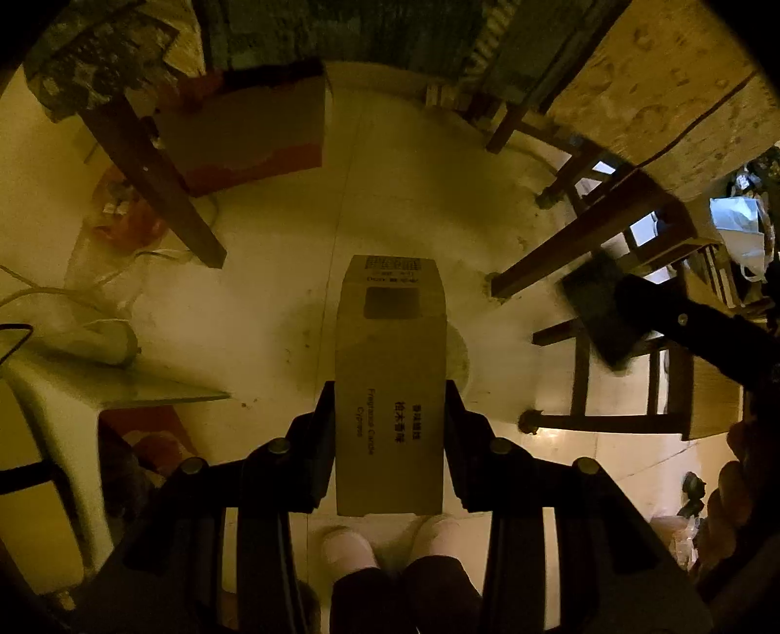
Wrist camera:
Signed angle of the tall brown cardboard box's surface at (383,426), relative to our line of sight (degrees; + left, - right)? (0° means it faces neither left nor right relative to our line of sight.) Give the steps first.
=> Normal (right, down, forward): x=0.05, y=-0.05, z=-1.00
Result: -1
